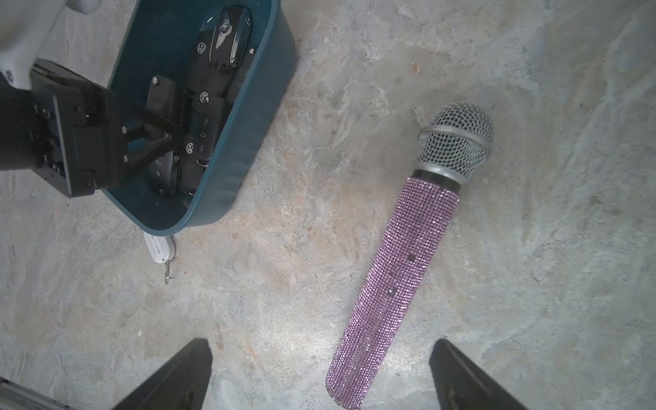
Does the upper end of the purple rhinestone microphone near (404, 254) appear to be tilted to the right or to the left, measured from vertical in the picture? To the right.
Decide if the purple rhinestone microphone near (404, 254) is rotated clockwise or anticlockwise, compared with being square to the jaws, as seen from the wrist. Clockwise.
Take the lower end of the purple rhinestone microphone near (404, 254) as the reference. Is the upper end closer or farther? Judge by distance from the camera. Closer.
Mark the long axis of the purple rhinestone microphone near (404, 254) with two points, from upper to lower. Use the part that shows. (471, 104) and (337, 403)
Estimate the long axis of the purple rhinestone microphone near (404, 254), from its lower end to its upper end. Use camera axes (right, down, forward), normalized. (0.37, -0.92, -0.13)
